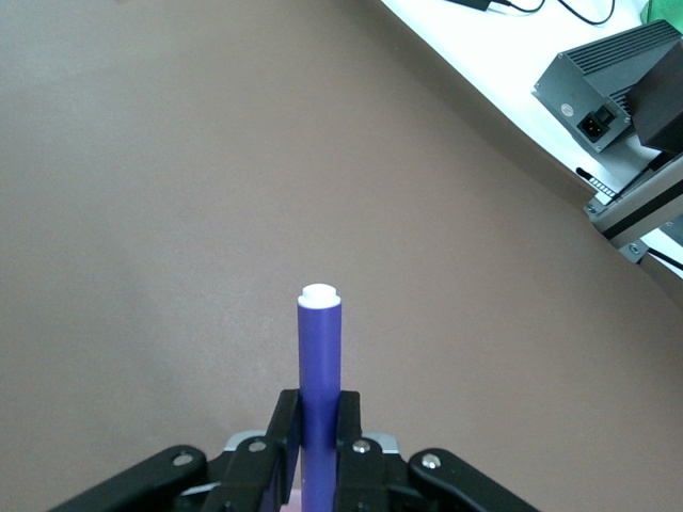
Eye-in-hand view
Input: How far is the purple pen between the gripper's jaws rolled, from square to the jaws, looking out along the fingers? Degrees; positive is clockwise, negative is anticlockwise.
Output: 3
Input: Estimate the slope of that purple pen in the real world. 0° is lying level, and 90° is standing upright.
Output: 39 deg
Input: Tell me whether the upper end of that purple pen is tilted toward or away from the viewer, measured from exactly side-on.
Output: toward
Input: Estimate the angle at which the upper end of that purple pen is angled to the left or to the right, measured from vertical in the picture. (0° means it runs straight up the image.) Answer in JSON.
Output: {"direction": "right", "degrees": 1}
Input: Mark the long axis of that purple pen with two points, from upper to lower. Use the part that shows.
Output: column 320, row 284 and column 317, row 511
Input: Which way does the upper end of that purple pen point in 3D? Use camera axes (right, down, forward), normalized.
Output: [0.03, -0.98, -0.20]
